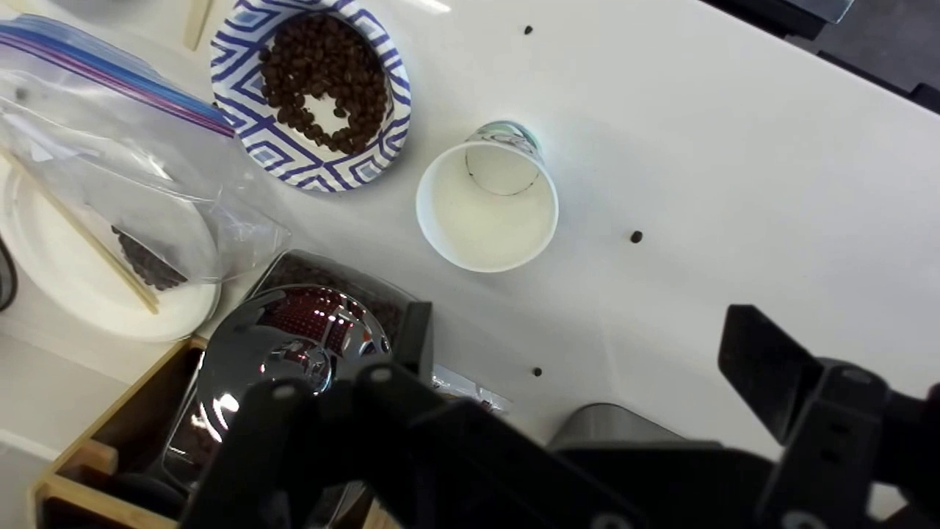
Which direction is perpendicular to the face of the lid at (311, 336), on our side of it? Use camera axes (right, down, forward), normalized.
[0.34, -0.24, -0.91]

